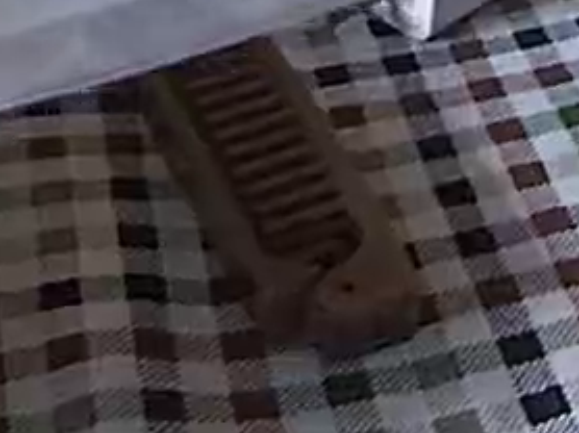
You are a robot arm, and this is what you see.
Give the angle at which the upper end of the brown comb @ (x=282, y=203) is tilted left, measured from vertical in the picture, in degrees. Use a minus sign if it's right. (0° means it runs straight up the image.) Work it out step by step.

Ends: upper (x=202, y=46); lower (x=365, y=357)
Result: 28

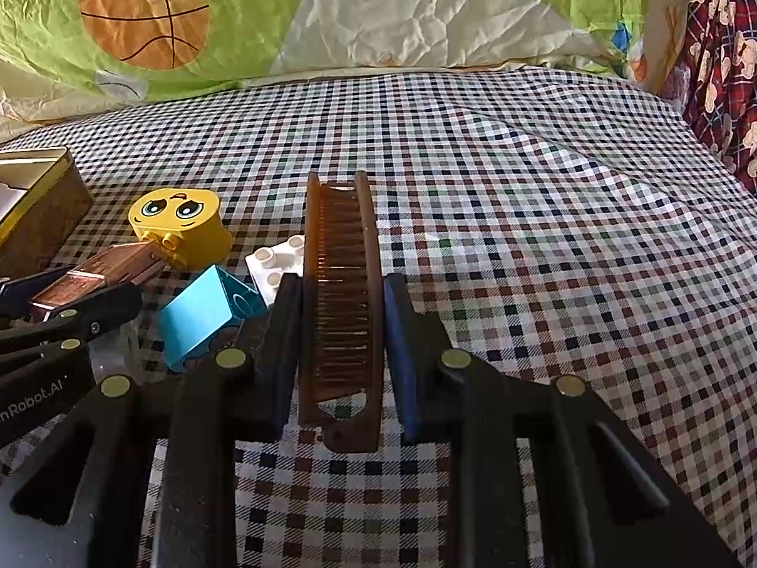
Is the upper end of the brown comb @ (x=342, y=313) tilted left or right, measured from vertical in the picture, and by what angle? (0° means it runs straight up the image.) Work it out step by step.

Ends: upper (x=346, y=171); lower (x=337, y=452)
Result: 2° right

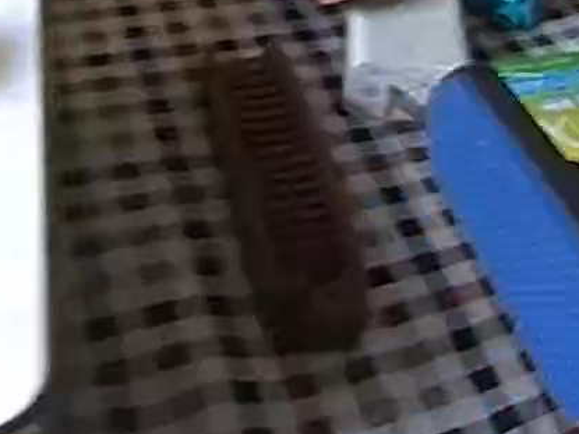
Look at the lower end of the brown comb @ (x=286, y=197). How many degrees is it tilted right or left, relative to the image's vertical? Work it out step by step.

Ends: lower (x=329, y=355); upper (x=241, y=39)
Result: 16° right

